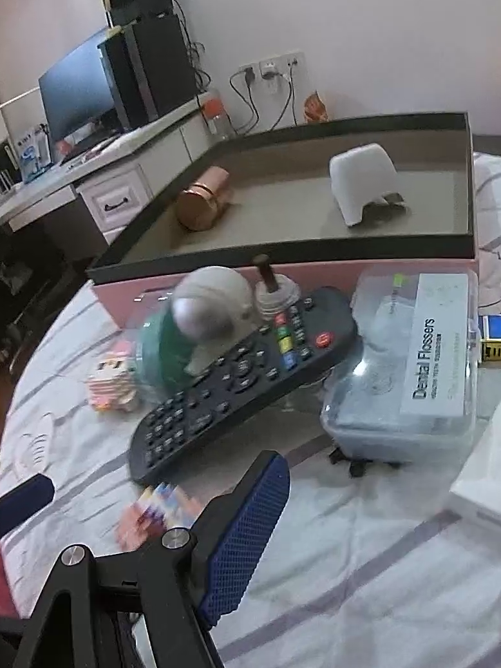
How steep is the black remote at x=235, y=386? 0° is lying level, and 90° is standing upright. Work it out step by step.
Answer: Ends: right x=352, y=308; left x=125, y=469
Axis, left to right (right, down, forward): x=0.76, y=-0.53, z=-0.36
Up: x=-0.37, y=-0.68, z=-0.63
Result: 18°
